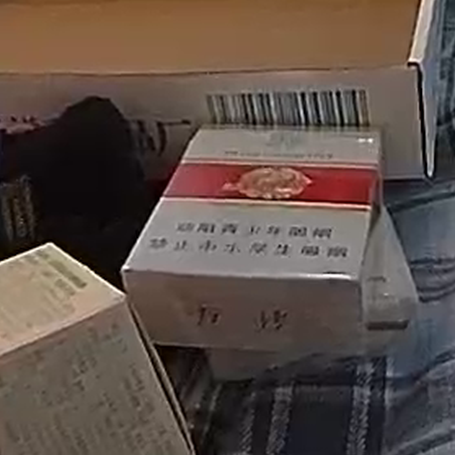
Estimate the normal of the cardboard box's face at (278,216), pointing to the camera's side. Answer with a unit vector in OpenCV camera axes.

x=-0.08, y=-0.86, z=-0.50

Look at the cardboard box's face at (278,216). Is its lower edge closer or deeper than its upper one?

closer

